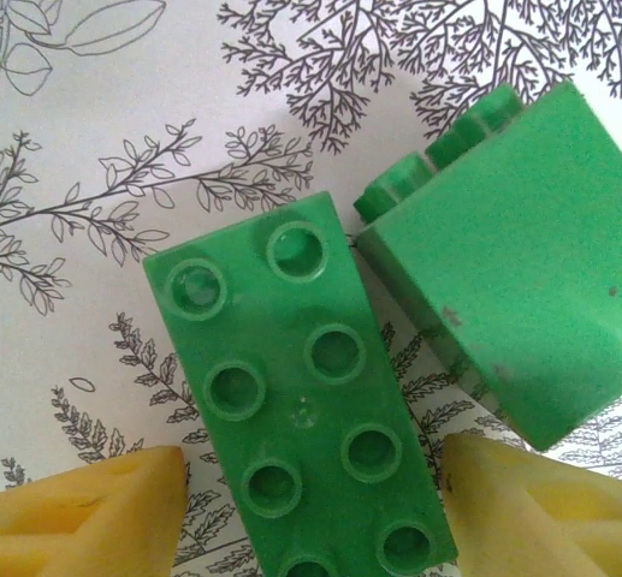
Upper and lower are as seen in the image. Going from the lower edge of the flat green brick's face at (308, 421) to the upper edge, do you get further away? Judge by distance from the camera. no
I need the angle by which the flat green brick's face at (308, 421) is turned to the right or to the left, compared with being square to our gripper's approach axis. 1 deg left
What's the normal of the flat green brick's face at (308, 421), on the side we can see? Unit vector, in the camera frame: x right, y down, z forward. (-0.01, 0.08, -1.00)
